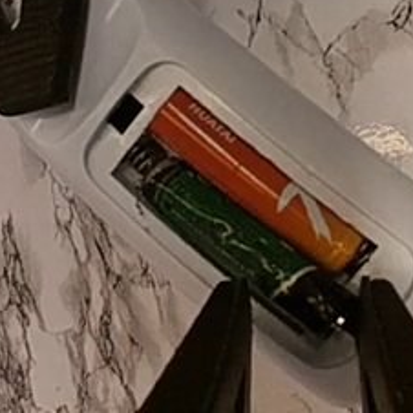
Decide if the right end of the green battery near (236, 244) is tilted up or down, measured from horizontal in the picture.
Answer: Down.
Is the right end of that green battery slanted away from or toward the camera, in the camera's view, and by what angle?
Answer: Toward by 7°.
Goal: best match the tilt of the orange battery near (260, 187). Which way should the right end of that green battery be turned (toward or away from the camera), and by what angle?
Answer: Turn it away from the camera by 2°.
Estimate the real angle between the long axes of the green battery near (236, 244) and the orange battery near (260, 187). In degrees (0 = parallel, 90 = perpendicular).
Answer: 2°.
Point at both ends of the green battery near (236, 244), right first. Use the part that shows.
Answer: (349, 328) and (127, 153)
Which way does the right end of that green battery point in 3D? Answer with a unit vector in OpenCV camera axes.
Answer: [0.76, 0.62, -0.19]
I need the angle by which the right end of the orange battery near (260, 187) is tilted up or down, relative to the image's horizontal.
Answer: Down by 38°.
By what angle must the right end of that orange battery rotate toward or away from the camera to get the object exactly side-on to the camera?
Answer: Turn it away from the camera by 6°.
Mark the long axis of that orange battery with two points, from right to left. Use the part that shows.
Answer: (362, 263) and (161, 107)
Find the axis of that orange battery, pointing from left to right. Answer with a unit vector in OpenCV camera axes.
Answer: [0.76, 0.63, -0.15]
